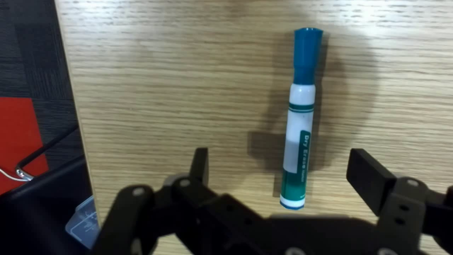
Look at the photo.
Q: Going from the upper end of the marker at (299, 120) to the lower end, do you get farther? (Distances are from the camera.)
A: yes
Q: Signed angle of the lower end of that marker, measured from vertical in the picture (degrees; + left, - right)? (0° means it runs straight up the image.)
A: 5
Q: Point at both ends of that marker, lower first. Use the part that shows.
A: (291, 209) and (308, 27)
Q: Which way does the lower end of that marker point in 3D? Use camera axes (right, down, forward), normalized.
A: [0.01, 0.94, 0.33]
